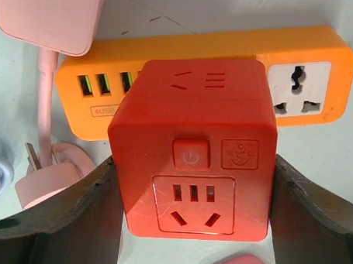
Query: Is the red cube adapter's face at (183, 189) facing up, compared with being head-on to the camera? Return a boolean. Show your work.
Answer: Normal (right, down, forward): [-0.14, 0.52, -0.84]
Result: false
